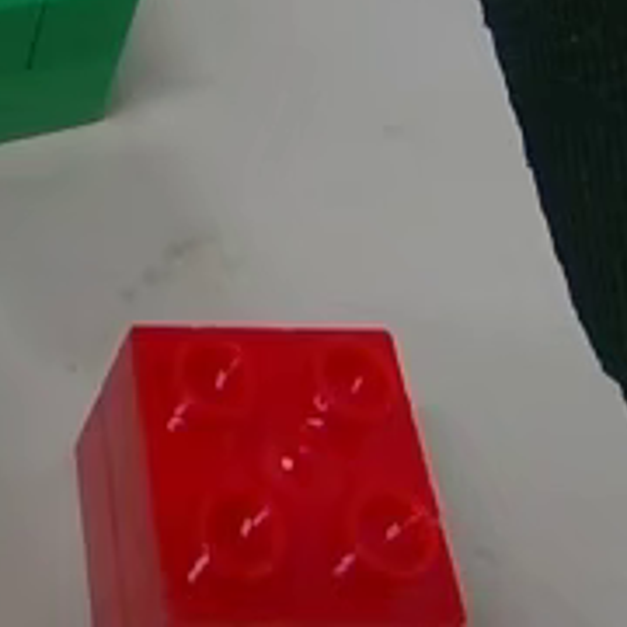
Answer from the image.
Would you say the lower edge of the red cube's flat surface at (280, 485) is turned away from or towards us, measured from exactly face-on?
towards us
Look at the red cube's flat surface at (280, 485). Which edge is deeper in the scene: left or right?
the right edge
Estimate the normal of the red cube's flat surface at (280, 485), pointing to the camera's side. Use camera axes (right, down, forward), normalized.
[0.26, -0.47, -0.85]
